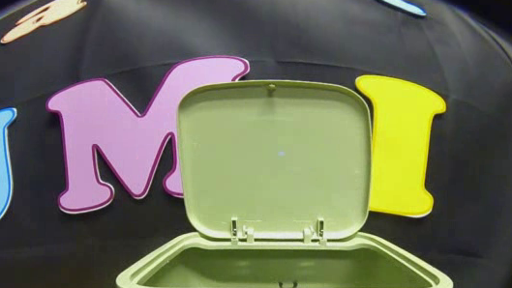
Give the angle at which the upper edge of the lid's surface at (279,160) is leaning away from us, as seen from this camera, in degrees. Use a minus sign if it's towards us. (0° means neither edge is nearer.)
2
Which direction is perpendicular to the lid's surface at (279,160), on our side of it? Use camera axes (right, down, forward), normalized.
[-0.02, -0.10, -0.99]
